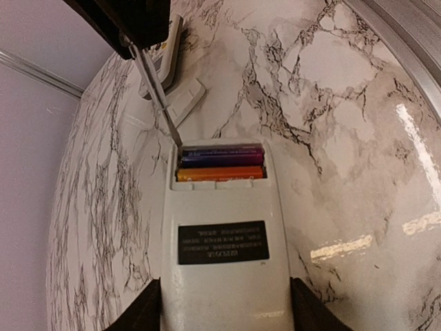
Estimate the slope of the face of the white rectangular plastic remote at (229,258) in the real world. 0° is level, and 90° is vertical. 39 deg.
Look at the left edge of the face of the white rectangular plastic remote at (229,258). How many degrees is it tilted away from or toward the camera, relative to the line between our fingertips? 1 deg toward.
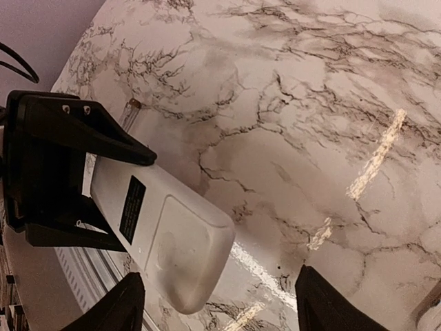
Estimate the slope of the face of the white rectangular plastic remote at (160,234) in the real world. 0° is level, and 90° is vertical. 10 deg.
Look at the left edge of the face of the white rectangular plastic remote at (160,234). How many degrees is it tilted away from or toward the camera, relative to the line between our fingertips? 39 deg away.
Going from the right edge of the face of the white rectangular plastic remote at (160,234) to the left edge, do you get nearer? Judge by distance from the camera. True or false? False.
